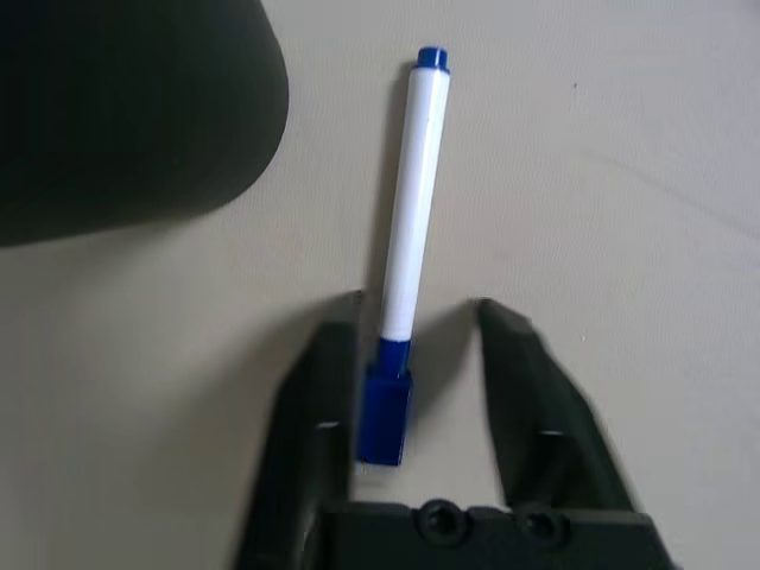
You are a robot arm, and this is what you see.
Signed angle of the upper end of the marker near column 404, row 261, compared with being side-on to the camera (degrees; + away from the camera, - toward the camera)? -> -4
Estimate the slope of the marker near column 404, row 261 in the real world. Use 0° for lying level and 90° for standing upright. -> 1°
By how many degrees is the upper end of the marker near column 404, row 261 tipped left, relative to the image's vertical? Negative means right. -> -8
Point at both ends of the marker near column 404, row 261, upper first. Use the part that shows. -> column 434, row 47 and column 376, row 463
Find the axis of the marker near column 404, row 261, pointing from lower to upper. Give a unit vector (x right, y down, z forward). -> x=0.13, y=-0.98, z=-0.12
